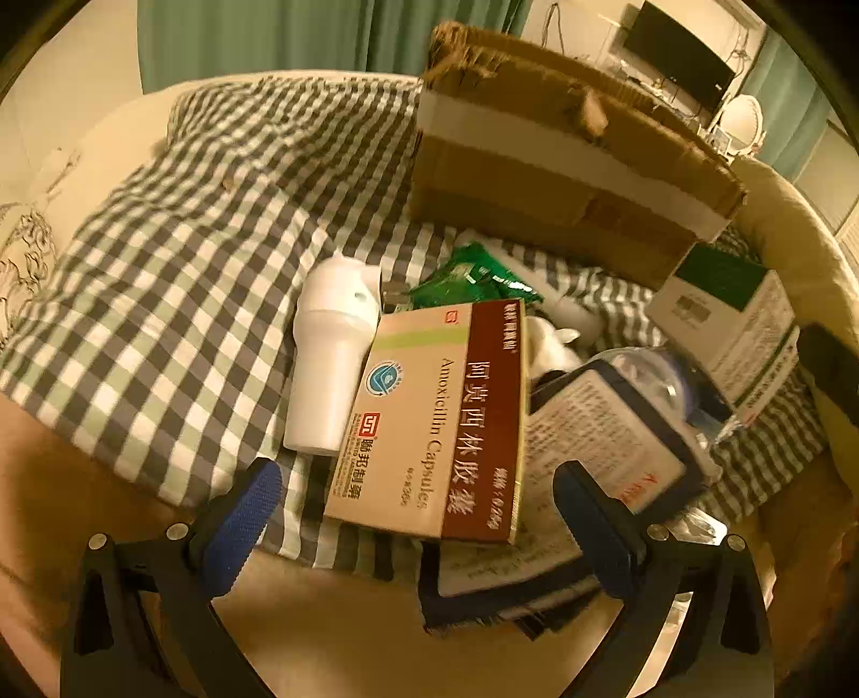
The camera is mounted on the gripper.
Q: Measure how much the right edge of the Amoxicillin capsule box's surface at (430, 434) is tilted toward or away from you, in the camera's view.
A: Toward me by 19°.
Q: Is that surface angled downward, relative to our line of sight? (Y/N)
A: N
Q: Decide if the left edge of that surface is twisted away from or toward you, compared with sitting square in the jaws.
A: Away from me.
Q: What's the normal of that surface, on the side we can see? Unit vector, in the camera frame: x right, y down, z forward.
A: (-0.31, -0.59, -0.74)
